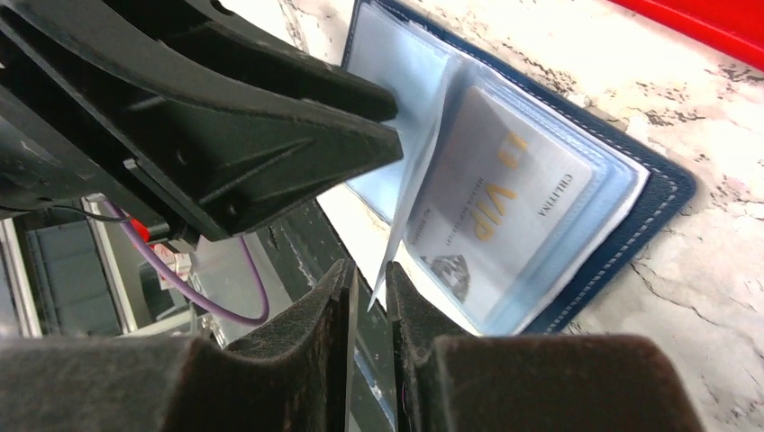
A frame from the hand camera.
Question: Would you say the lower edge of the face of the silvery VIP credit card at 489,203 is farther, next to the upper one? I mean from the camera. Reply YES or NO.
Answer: YES

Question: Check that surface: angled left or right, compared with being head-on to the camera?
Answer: left

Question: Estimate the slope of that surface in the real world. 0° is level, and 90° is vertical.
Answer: 2°

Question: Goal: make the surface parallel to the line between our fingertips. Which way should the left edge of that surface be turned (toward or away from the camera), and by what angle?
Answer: turn it 51° toward the camera

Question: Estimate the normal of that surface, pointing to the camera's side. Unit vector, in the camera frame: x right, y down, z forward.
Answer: [-0.78, 0.22, -0.59]

